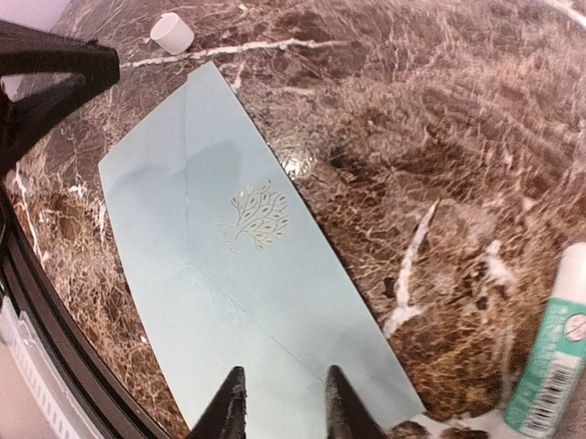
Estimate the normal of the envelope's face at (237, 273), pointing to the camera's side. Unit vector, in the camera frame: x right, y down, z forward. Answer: x=-0.31, y=-0.22, z=-0.93
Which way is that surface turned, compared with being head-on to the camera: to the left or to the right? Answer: Left
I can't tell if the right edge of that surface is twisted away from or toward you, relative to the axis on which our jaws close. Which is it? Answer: Toward
